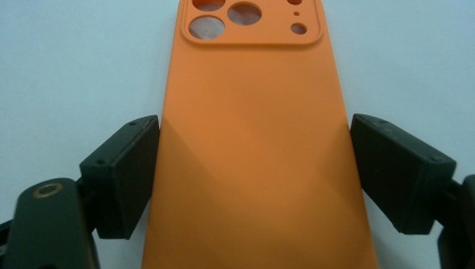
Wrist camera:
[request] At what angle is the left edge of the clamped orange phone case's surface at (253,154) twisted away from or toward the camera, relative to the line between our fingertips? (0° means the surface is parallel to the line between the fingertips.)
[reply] 1° away.
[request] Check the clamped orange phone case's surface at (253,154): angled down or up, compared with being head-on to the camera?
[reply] Up.
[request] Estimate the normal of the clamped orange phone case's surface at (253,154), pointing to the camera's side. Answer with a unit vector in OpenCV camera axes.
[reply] (-0.01, -0.38, -0.92)
